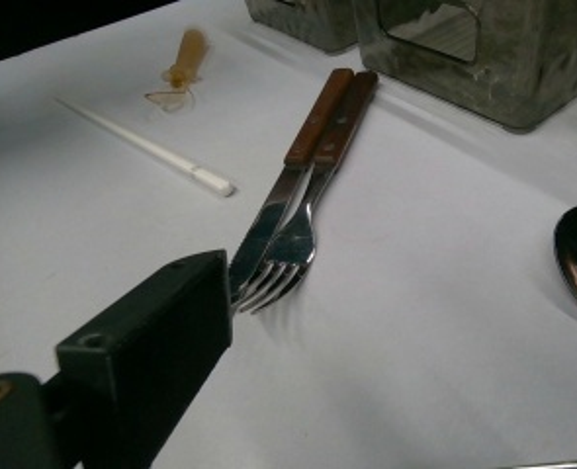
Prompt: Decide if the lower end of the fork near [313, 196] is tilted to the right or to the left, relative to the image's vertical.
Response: to the left

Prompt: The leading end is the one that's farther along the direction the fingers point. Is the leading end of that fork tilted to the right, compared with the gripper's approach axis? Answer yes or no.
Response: yes

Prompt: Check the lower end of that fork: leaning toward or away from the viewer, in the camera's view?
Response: toward the viewer

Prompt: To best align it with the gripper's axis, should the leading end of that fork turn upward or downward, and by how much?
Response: turn it 35 deg downward

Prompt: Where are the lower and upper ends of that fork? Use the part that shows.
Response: [258, 321] and [368, 70]

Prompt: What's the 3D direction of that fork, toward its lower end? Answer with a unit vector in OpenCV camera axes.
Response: [-0.34, 0.78, -0.53]

